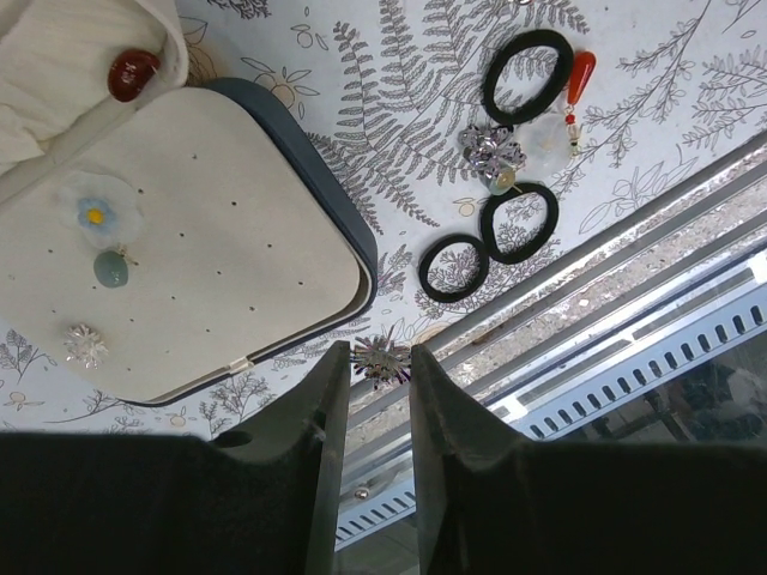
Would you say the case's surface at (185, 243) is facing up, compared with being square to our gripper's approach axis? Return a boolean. true
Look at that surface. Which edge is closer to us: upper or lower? the upper edge
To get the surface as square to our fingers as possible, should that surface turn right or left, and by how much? turn it left by 5 degrees
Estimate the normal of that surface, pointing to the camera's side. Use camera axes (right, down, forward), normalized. (0.08, 0.57, -0.81)
